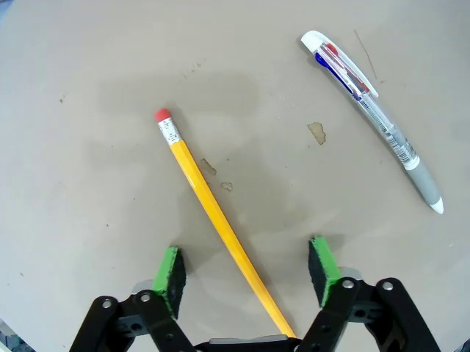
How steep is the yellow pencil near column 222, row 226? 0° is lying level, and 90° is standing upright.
0°
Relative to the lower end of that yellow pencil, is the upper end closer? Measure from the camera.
yes
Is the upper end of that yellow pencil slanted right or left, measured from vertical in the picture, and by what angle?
30° left
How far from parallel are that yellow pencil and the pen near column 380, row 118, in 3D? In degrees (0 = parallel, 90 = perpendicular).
20°
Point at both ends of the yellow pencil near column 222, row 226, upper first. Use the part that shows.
column 158, row 110 and column 290, row 338
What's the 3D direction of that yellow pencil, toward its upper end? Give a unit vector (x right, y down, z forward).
(-0.44, -0.86, -0.27)
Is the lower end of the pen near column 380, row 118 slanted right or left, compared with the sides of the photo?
right
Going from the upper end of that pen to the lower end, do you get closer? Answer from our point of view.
no
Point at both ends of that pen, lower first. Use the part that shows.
column 440, row 214 and column 306, row 32
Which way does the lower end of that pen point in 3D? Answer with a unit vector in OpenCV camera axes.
(0.72, 0.66, 0.20)
